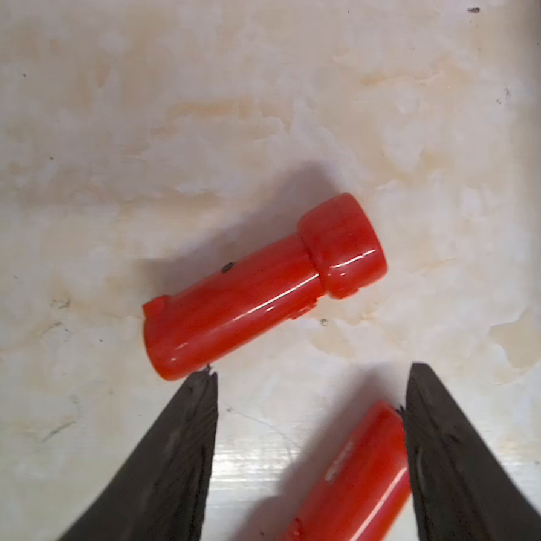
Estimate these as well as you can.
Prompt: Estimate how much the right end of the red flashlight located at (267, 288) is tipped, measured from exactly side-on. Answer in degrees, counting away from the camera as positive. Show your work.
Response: Ends: right (373, 230); left (148, 354)
Axis, left to right (right, down, forward): [0.89, -0.44, -0.12]
Result: -9

